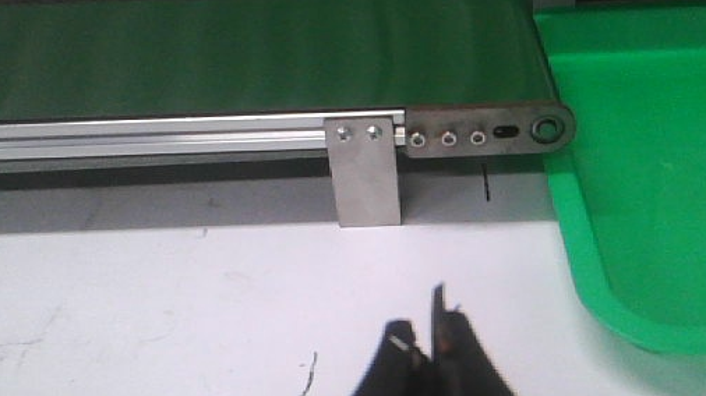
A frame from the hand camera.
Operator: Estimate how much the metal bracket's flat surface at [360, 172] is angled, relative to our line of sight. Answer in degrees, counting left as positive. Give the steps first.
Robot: Normal (right, down, forward): [-0.07, 0.61, -0.79]
Result: 4
